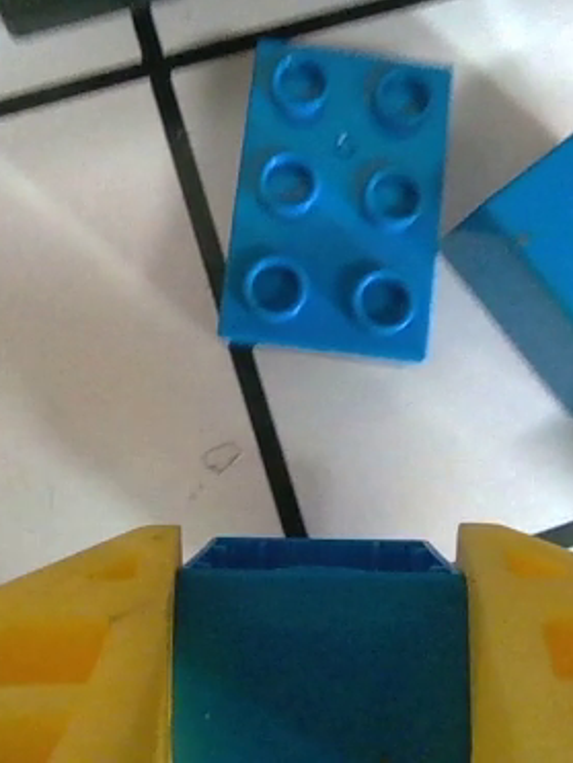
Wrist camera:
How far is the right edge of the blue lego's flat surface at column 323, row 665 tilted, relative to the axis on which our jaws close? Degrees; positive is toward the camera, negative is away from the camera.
1
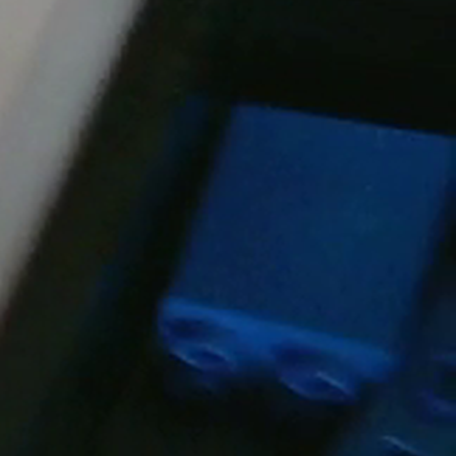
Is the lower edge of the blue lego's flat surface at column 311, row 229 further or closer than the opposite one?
closer
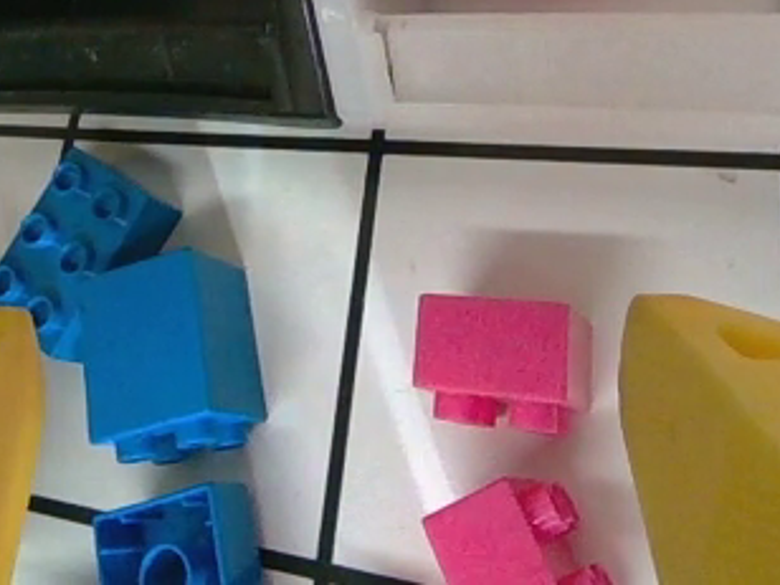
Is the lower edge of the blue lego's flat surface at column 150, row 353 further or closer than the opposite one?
closer
